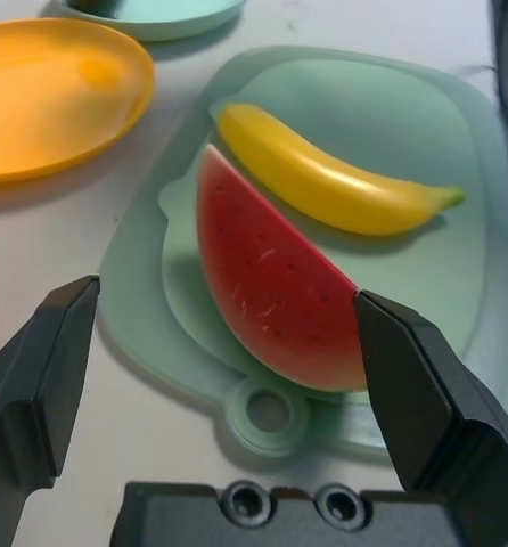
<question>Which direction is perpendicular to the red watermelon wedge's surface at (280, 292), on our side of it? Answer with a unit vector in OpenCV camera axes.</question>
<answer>[-0.71, 0.09, -0.70]</answer>
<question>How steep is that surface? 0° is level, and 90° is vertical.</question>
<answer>65 degrees</answer>
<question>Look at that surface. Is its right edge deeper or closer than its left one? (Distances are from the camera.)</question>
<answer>closer</answer>
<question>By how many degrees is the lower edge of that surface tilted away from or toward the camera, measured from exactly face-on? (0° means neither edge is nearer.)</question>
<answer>9 degrees away</answer>
